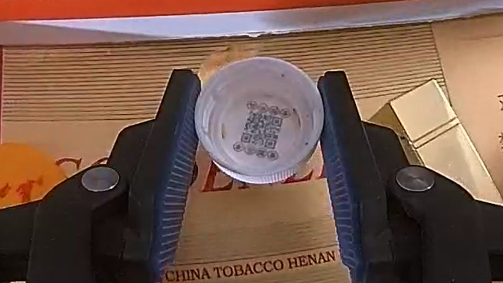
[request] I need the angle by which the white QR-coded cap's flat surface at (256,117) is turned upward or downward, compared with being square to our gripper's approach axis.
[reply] Upward by 45°.
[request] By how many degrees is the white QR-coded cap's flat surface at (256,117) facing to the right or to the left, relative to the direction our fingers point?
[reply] 0°.
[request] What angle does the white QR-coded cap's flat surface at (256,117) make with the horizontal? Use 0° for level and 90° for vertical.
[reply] 8°.
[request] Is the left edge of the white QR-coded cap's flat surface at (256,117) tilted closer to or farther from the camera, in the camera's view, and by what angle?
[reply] 0°.
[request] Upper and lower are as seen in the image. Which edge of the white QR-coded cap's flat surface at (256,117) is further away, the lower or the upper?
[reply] The upper edge.
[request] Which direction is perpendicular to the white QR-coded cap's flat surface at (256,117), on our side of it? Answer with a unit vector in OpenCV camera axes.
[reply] (-0.01, -0.15, -0.99)
